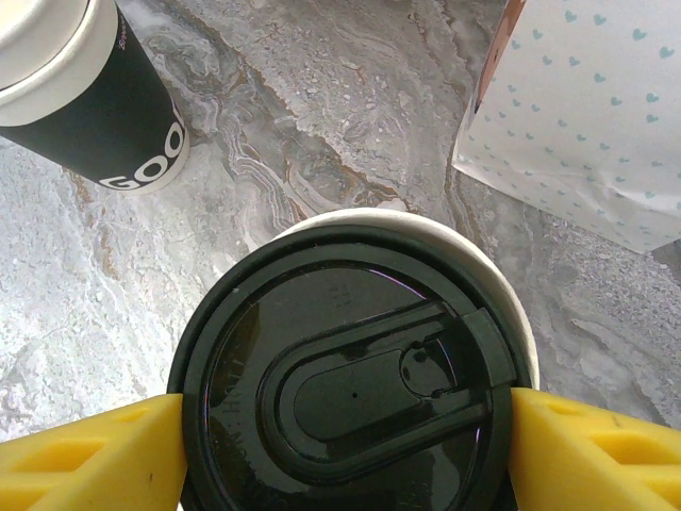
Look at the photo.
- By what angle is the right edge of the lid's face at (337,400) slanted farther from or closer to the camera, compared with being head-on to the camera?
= 6 deg closer
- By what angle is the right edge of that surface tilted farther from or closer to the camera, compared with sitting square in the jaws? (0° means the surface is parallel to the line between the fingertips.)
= 5 deg closer
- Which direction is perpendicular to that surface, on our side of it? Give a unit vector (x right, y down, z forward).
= (-0.10, -0.28, -0.96)
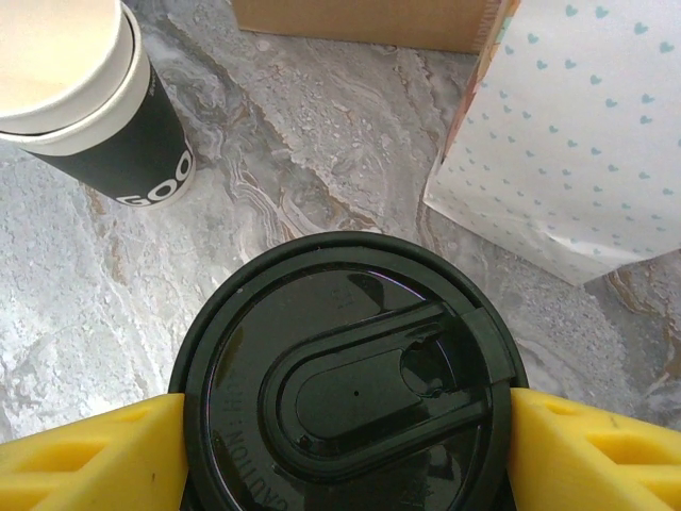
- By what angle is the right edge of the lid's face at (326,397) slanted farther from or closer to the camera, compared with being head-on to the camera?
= 7 deg closer
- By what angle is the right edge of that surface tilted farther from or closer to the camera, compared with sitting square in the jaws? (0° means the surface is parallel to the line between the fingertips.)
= 4 deg closer
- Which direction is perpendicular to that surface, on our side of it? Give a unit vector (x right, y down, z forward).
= (-0.09, -0.42, -0.90)
